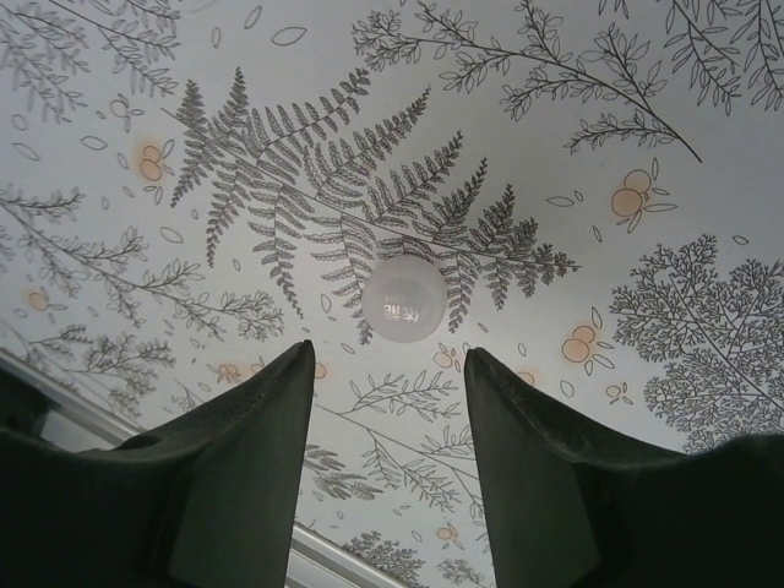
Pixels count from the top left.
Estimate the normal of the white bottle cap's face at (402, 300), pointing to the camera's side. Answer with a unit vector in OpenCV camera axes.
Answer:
x=-0.15, y=0.35, z=-0.92
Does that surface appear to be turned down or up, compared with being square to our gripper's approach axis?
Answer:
up
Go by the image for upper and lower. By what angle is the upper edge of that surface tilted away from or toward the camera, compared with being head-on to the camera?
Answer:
21° toward the camera
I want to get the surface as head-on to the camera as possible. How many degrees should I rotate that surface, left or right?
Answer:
turn it 8° right
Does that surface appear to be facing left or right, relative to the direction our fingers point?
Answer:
left
